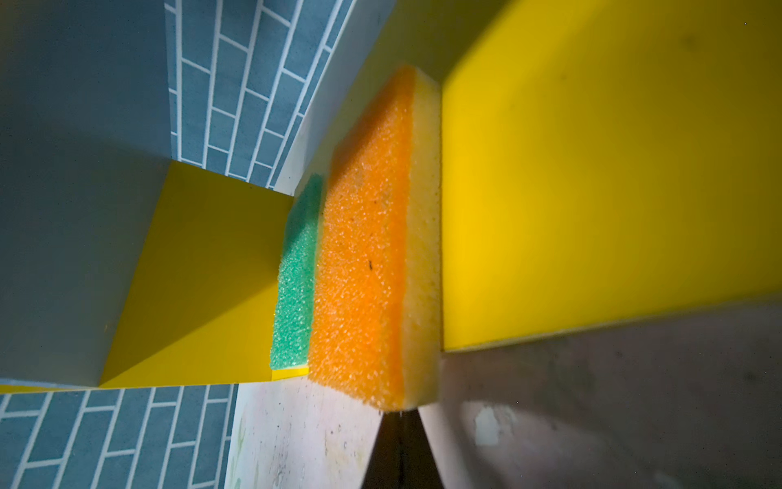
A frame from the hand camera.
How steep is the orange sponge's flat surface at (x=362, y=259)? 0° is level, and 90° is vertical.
3 deg
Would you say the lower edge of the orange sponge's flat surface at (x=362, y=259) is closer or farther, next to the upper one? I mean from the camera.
closer
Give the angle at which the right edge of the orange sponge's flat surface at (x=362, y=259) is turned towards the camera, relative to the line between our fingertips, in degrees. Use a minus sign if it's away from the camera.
56
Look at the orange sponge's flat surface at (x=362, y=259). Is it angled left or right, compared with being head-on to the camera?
left
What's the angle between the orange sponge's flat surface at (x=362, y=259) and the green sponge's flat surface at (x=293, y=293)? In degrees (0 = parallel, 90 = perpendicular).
2 deg
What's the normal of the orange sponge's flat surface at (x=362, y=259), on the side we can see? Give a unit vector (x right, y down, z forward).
(-0.83, -0.22, -0.50)
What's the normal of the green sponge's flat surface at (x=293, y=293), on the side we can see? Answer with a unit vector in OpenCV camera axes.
(-0.82, -0.21, -0.53)
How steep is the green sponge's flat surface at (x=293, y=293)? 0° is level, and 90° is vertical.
2 deg
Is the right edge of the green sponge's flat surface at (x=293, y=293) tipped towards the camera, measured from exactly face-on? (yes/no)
yes
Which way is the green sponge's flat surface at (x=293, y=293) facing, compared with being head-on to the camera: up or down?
up
